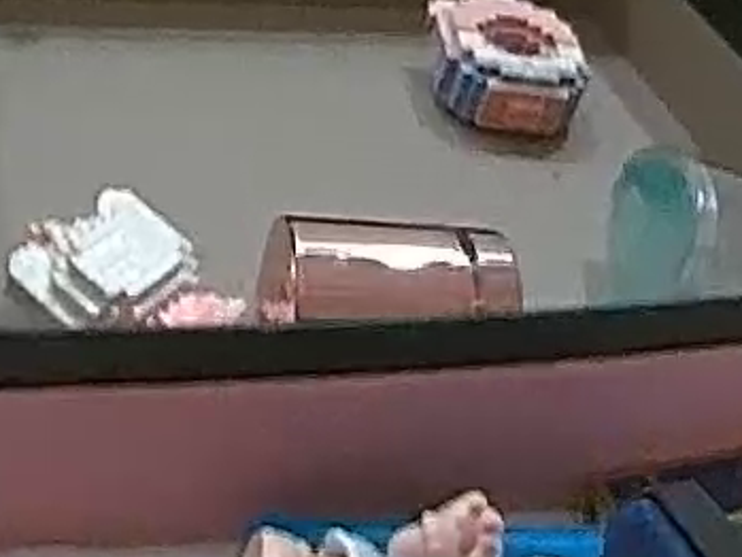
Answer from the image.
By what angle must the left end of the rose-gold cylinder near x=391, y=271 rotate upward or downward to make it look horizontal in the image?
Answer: Turn it 2 degrees downward.
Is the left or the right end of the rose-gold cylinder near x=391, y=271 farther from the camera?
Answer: The right end.
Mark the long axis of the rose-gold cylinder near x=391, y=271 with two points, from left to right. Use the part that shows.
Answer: x=258, y=267 and x=522, y=274
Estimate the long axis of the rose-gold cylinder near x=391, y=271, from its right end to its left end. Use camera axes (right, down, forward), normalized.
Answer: x=-0.95, y=-0.03, z=-0.31
